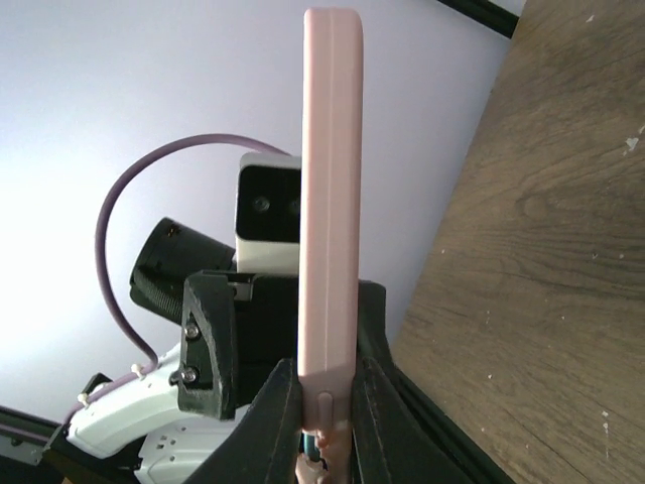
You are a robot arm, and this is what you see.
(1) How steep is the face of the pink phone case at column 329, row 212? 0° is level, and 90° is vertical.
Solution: 82°.
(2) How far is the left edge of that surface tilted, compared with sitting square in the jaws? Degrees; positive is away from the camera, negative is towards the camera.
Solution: 1
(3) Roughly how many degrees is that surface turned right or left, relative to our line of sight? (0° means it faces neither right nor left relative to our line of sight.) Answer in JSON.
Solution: {"direction": "none", "degrees": 0}
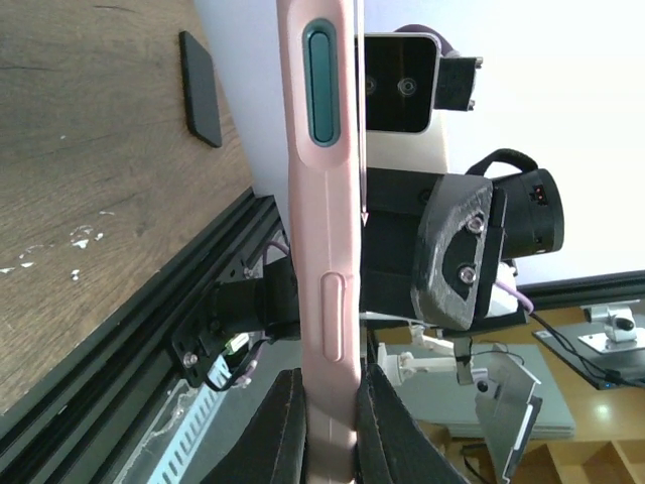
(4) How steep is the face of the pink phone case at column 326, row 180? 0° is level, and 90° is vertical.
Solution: 81°.
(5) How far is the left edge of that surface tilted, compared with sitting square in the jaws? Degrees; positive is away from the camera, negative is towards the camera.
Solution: 2
